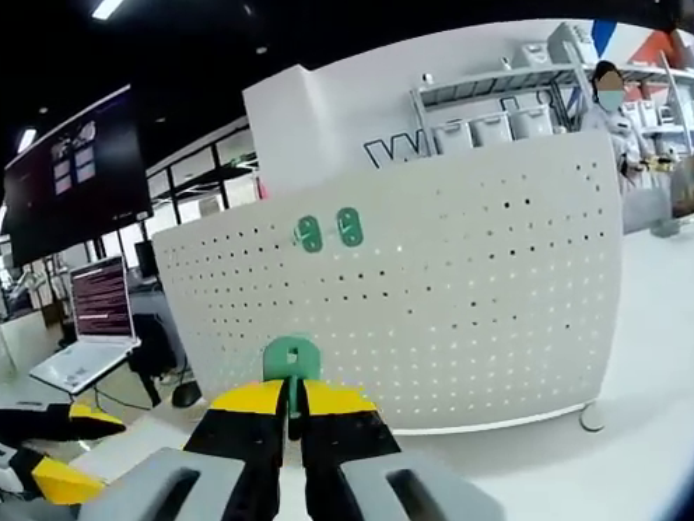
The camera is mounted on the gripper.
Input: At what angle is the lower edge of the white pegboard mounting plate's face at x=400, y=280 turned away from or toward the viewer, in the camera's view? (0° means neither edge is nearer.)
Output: Away by 18 degrees.
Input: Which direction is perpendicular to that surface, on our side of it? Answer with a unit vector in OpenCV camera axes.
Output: x=-0.28, y=0.25, z=-0.93
